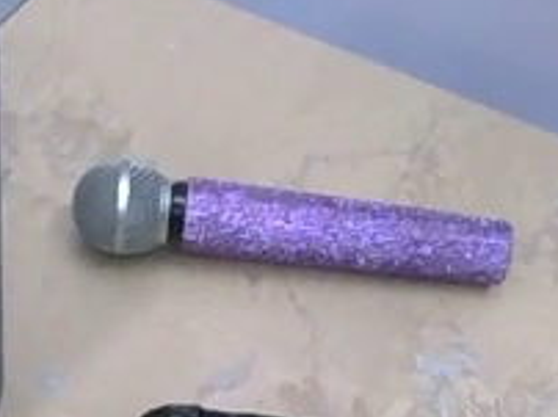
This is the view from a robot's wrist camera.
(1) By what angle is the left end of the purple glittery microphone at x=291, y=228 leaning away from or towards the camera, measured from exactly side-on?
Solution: towards the camera by 9°
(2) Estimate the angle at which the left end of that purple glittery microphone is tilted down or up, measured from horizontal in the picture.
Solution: up by 7°
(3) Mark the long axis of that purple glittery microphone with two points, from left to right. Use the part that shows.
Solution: x=73, y=200 and x=510, y=257
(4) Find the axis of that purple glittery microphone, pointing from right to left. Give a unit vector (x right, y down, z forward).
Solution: (-0.98, -0.13, -0.14)
